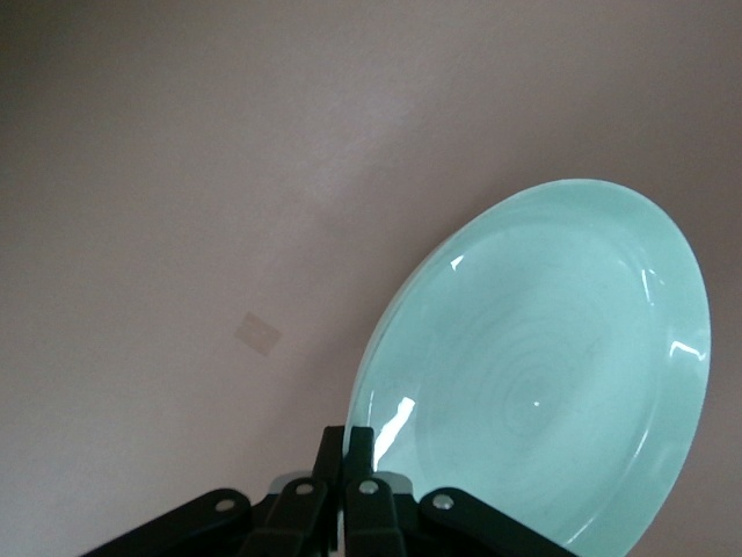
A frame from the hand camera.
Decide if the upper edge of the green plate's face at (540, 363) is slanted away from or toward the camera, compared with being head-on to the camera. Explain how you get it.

Normal (right, down, forward): [0.28, 0.24, -0.93]
Result: Toward

